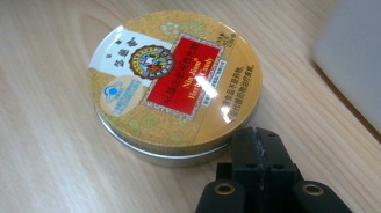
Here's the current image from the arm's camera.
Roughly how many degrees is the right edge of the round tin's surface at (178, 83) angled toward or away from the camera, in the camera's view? Toward by 7 deg
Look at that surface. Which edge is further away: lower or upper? Upper
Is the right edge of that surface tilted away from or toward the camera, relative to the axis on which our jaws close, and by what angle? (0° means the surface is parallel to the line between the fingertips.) Away by 4 deg
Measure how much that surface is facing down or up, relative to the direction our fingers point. Up by 38 deg
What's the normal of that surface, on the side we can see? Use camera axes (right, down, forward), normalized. [-0.06, -0.45, -0.89]
